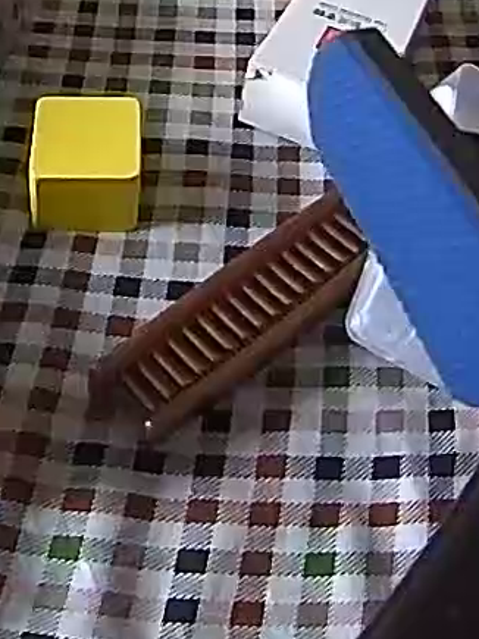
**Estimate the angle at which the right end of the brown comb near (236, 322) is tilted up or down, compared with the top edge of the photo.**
38 degrees up.

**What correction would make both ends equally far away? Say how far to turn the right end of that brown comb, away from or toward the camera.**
Turn it 25 degrees toward the camera.

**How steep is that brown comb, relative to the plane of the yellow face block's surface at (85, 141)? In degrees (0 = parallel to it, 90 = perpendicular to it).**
2 degrees.

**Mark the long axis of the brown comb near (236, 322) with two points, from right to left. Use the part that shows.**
(359, 218) and (106, 416)

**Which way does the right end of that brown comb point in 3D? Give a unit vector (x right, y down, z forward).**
(0.71, -0.57, 0.42)

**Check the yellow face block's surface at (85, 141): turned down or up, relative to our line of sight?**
Up.

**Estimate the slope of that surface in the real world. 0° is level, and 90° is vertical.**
2 degrees.

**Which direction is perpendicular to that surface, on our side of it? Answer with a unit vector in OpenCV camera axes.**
(0.12, -0.45, -0.89)

